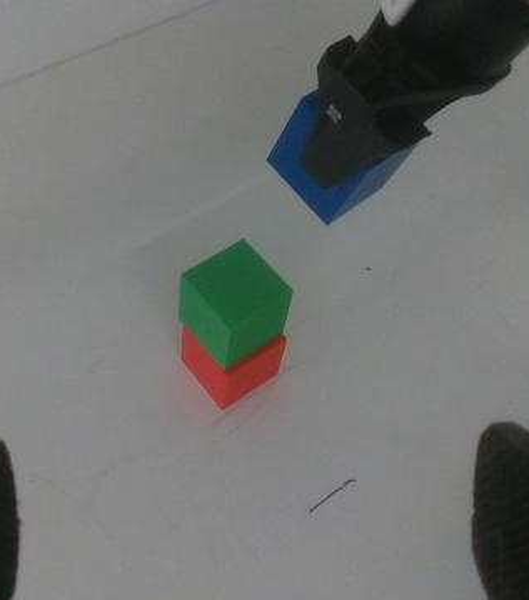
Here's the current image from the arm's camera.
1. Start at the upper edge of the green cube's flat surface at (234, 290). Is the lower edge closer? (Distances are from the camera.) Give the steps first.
Normal (right, down, forward): [0.11, -0.48, -0.87]
Result: Yes
